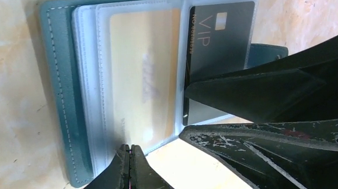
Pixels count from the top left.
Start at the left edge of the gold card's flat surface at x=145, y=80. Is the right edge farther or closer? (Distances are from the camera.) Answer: farther
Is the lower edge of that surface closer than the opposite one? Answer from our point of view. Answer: no
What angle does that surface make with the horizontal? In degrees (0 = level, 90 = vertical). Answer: 3°
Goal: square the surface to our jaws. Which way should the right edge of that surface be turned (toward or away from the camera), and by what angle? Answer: turn it 38° toward the camera
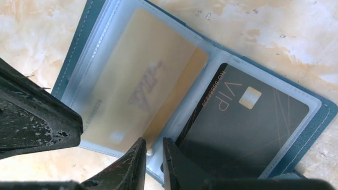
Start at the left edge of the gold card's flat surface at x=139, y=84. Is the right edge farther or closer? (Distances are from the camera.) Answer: farther
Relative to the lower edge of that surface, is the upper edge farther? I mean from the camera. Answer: no
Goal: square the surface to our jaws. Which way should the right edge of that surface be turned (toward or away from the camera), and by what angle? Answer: turn it 17° toward the camera
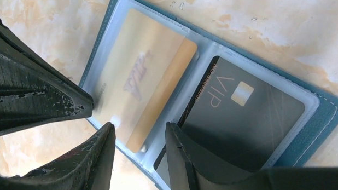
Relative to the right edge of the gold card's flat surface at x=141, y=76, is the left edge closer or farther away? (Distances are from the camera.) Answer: farther away
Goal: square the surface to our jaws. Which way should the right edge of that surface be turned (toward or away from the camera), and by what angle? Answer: turn it 33° away from the camera
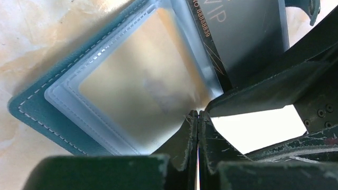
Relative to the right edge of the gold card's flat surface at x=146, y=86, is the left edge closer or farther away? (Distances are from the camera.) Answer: closer
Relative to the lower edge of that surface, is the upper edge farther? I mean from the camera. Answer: no
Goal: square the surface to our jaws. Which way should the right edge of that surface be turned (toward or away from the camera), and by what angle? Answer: turn it 45° toward the camera
